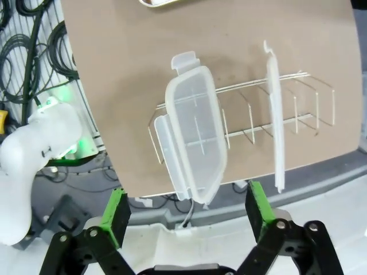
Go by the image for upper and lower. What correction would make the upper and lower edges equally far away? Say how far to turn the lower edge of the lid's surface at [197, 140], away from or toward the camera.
Turn it away from the camera by 6°.
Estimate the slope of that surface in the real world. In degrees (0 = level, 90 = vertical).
70°.
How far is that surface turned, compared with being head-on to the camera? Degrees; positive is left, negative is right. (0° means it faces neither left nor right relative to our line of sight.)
-67
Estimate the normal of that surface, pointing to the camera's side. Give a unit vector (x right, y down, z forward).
[0.89, -0.05, -0.46]
